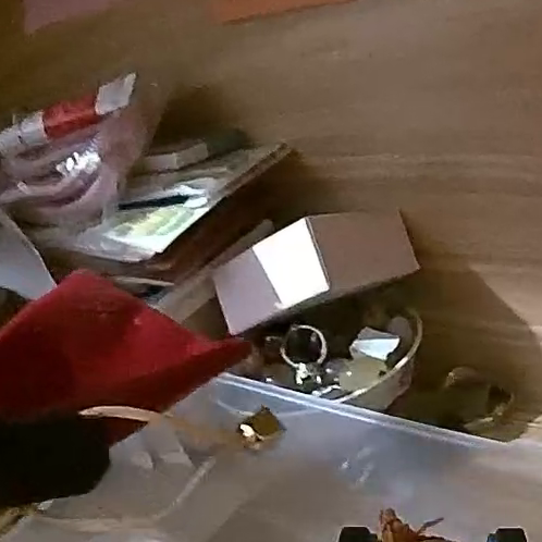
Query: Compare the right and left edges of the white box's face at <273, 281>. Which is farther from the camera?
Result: left
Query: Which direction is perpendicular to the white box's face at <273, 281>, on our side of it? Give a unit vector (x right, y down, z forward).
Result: (-0.70, 0.17, -0.70)
